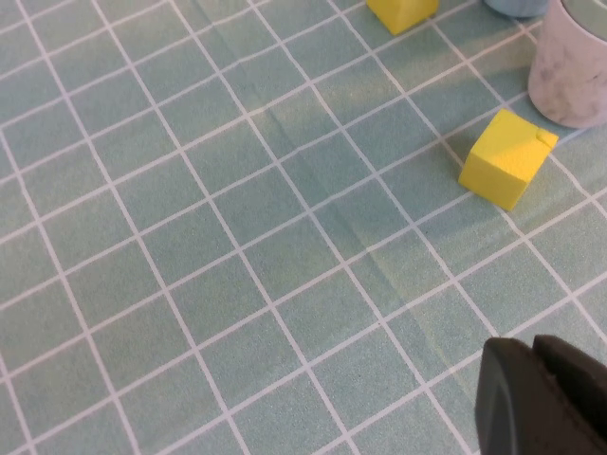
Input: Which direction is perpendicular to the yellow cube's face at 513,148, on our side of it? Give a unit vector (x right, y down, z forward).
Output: [-0.05, -0.42, -0.90]
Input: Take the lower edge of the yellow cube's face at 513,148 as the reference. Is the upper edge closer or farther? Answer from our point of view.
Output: Farther
